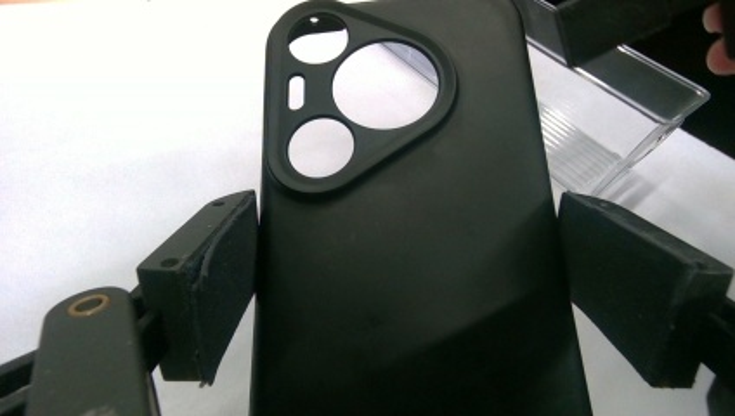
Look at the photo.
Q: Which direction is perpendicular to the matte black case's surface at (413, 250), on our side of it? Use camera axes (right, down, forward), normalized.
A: x=-0.06, y=-0.25, z=-0.97
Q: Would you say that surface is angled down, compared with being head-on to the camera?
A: nope
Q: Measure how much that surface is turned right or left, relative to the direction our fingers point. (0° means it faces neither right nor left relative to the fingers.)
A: 4 degrees left
